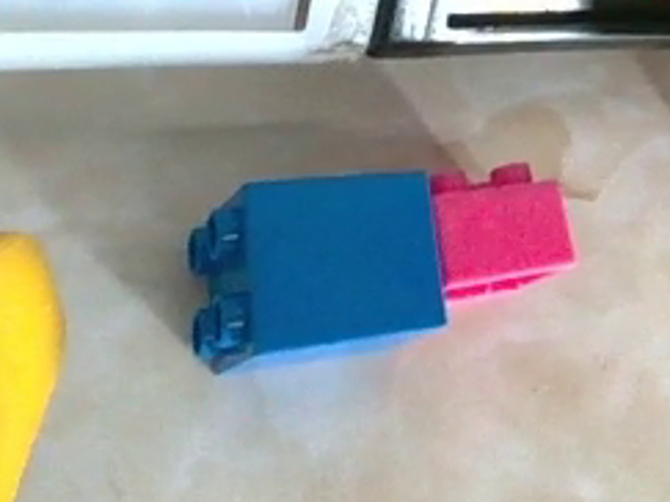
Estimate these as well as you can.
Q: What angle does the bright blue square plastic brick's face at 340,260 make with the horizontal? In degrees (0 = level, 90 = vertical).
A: 1 deg.
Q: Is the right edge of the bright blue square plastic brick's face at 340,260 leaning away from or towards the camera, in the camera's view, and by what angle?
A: 18 deg away.
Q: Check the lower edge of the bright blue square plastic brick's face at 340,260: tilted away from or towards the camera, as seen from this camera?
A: Towards.
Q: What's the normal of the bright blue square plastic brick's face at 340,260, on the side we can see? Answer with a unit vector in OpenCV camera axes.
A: [0.31, -0.20, -0.93]
